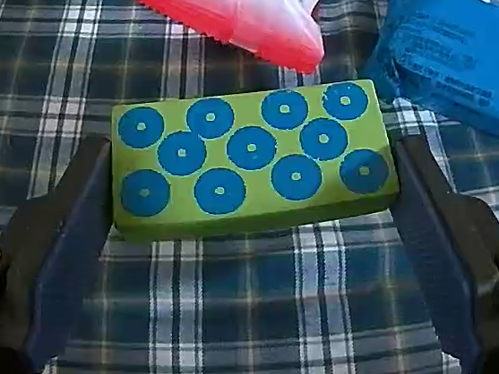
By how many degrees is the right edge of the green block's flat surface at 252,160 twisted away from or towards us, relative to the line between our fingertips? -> towards us by 1 degree
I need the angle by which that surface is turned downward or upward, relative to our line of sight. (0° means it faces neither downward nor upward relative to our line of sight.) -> upward by 19 degrees
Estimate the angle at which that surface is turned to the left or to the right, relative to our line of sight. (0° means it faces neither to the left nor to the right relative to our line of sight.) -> to the left by 1 degree
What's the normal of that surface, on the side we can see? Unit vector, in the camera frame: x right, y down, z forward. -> [-0.03, -0.28, -0.96]
